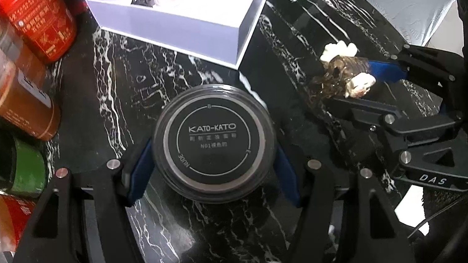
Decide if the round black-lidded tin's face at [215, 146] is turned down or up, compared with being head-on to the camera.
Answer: Up.
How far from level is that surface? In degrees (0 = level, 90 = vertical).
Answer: 4°.
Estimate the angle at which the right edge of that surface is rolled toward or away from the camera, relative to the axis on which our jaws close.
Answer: 0°.
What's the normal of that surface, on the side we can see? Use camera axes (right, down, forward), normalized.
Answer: [0.11, -0.23, -0.97]
